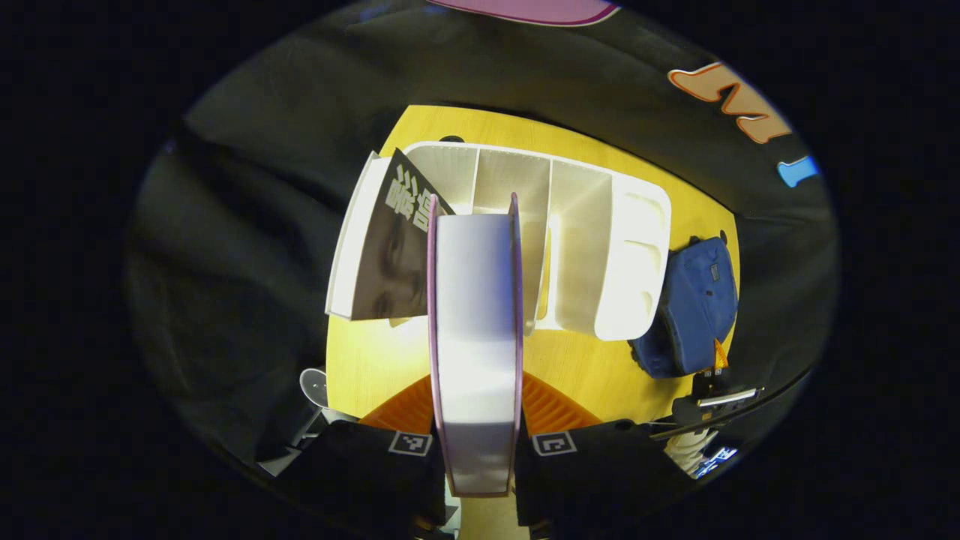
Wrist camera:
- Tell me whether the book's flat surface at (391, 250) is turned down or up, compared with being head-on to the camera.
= down
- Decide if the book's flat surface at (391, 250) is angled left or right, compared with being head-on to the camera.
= right
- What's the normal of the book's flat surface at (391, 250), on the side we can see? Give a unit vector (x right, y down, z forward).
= (0.97, 0.13, -0.21)
